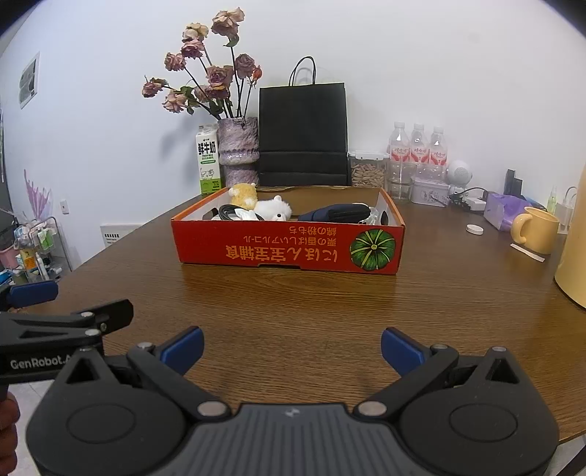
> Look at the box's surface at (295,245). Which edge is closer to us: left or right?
Right.
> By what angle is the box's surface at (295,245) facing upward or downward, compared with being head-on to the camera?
Down by 27 deg.
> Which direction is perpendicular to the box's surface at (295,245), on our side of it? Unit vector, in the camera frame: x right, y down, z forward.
[-0.17, 0.42, -0.89]
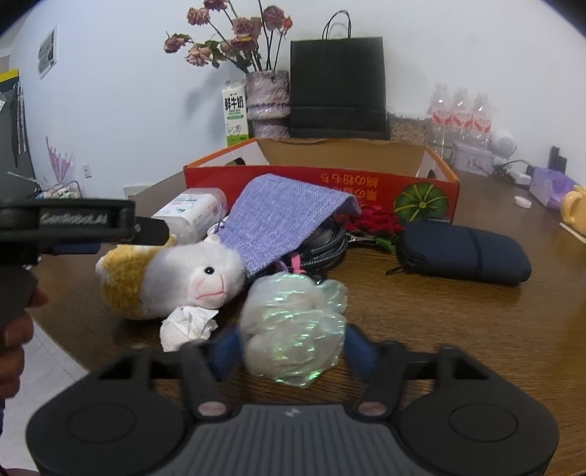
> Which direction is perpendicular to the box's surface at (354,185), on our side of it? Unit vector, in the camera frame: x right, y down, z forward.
[-0.29, 0.50, -0.82]
